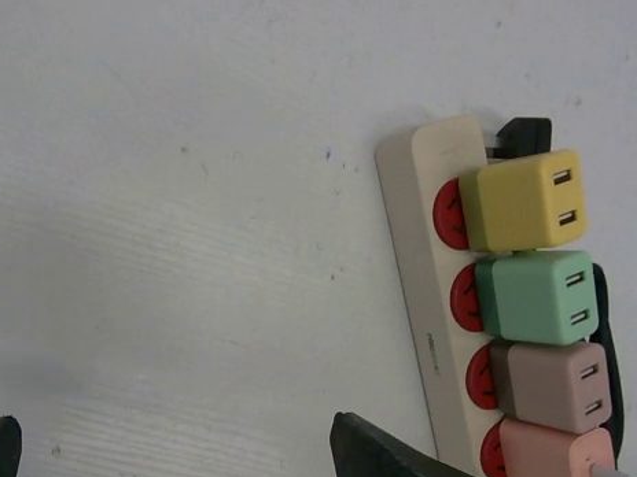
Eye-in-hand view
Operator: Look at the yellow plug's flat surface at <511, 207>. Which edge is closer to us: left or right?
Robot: Right.
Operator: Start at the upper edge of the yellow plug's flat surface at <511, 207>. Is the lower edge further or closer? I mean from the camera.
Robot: Further.
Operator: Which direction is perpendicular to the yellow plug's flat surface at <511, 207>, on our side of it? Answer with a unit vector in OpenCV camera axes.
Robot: x=-0.77, y=0.26, z=-0.59
